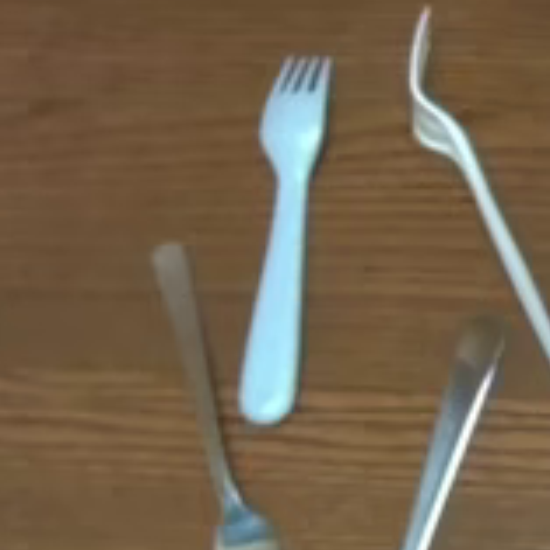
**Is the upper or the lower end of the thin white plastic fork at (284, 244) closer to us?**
Lower

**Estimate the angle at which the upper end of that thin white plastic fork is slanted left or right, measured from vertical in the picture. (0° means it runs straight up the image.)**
5 degrees right

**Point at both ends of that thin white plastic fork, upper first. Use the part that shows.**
(301, 52) and (269, 424)

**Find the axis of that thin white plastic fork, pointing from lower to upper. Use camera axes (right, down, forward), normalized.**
(0.11, -0.90, 0.43)

